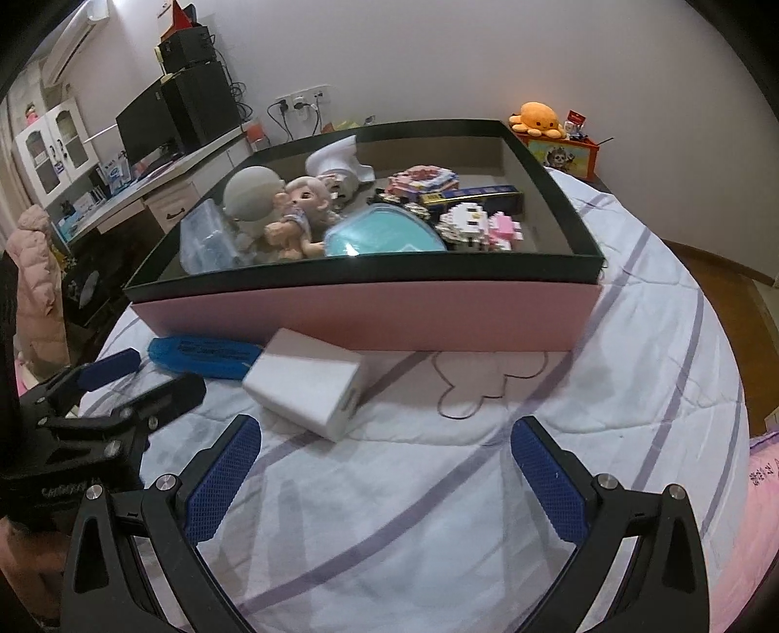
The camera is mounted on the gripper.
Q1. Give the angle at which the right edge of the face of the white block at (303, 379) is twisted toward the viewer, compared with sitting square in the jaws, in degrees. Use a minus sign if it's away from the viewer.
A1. 5

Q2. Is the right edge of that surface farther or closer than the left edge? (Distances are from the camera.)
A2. closer

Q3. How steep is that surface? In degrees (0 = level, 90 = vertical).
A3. 5 degrees

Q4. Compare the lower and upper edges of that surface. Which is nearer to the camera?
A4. lower

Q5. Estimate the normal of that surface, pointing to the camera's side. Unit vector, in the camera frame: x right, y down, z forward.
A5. (-0.07, -0.64, -0.76)

